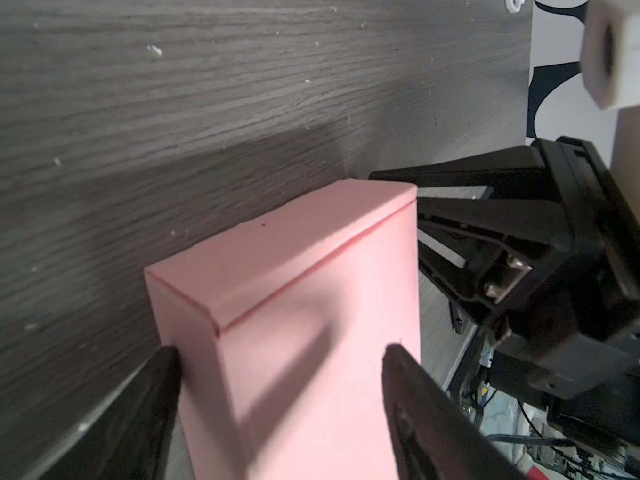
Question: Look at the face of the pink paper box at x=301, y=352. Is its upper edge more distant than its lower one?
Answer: Nope.

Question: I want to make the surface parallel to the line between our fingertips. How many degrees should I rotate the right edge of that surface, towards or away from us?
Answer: Turn it 41 degrees towards us.

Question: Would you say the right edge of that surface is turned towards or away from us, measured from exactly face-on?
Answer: Away.

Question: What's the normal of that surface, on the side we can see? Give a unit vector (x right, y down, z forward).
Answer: [0.76, 0.16, -0.63]

